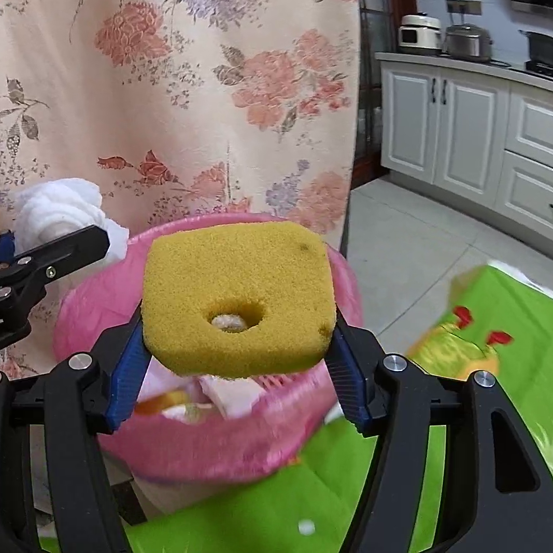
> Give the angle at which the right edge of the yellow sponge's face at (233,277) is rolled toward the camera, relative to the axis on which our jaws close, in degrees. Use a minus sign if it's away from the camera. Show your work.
Normal (right, down, forward): (0.00, -0.54, -0.84)
Line between the fingertips: (0.99, -0.01, 0.13)
Result: 6
